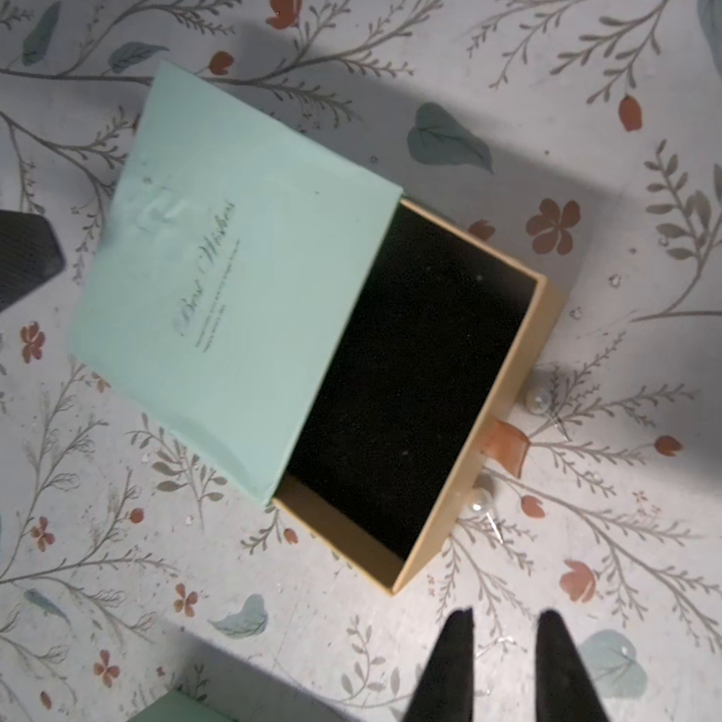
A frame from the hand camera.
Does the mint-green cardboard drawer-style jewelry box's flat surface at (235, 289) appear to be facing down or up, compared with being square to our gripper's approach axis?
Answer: up
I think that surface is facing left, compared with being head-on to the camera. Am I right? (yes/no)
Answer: yes
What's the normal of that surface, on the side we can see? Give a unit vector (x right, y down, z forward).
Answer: x=-0.54, y=0.00, z=-0.84
